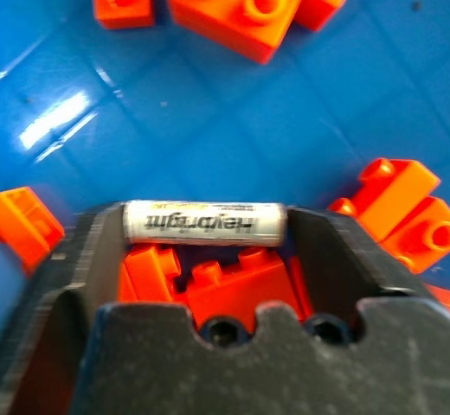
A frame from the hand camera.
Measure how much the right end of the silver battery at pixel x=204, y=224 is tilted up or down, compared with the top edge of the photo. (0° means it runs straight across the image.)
down by 2 degrees
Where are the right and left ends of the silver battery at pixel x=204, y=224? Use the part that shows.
x=286, y=226 and x=124, y=221
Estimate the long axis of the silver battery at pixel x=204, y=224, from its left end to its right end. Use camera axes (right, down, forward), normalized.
[1.00, 0.03, 0.05]
